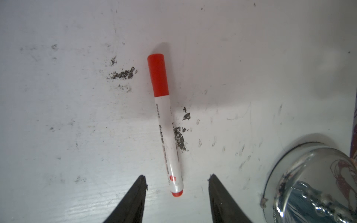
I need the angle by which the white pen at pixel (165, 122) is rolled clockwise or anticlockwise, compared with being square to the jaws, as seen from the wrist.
Anticlockwise by 9°.

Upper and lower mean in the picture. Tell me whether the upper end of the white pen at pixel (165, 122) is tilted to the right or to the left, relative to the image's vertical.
Left.

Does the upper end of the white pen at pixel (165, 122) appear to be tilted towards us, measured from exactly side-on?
Yep.

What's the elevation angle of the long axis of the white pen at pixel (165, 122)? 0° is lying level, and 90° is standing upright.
1°.

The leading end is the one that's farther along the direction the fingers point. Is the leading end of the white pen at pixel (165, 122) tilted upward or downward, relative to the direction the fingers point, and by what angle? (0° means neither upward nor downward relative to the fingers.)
Up by 73°.

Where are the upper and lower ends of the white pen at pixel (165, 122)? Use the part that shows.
(154, 54) and (178, 196)

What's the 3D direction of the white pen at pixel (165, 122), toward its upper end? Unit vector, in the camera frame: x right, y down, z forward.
x=-0.16, y=-0.97, z=-0.18

